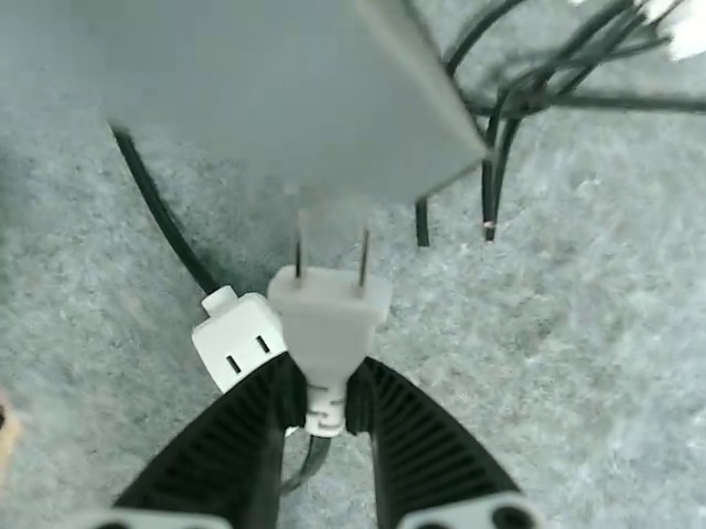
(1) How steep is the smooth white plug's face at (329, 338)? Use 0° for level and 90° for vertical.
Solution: 52 degrees.
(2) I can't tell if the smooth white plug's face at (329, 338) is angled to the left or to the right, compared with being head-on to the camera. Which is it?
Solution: Left.
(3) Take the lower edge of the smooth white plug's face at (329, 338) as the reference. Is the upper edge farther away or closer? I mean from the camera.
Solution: Closer.
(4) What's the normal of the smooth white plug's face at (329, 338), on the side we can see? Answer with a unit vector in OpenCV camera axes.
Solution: x=-0.10, y=0.73, z=-0.68
